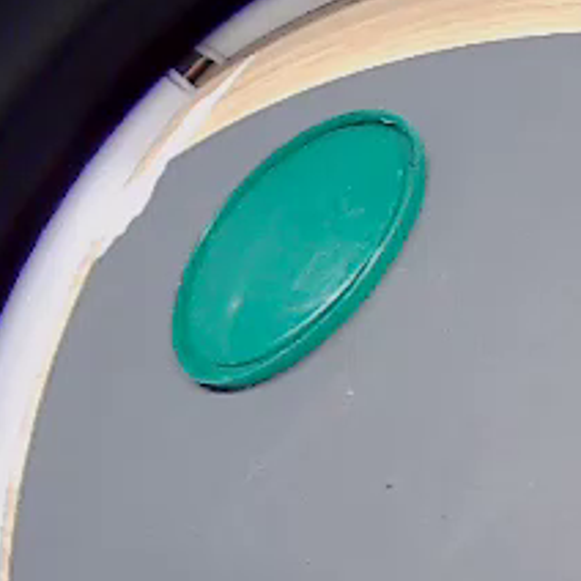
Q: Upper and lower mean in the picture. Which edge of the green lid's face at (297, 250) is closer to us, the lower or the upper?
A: lower
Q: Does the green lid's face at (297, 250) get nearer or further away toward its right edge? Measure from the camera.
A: nearer
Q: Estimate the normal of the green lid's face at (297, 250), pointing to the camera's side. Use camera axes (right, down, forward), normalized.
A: [-0.57, -0.40, -0.72]
